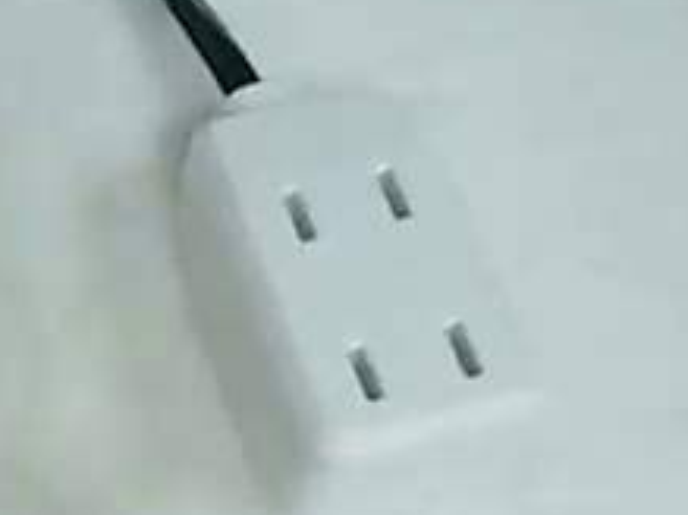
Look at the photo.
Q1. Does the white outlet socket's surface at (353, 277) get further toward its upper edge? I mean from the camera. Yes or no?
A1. Yes

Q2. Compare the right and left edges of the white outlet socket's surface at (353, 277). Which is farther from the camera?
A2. Right

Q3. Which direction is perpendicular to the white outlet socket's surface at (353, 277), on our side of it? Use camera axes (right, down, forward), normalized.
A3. (0.27, -0.54, -0.80)

